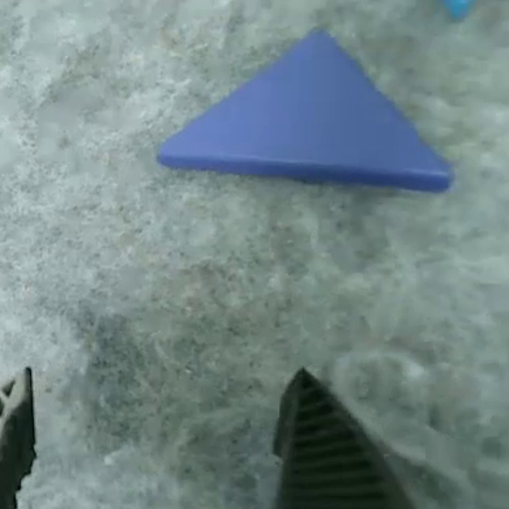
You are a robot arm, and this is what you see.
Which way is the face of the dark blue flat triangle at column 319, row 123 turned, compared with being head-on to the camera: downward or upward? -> up
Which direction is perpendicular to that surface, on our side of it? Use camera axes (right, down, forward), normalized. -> x=-0.05, y=-0.21, z=-0.98
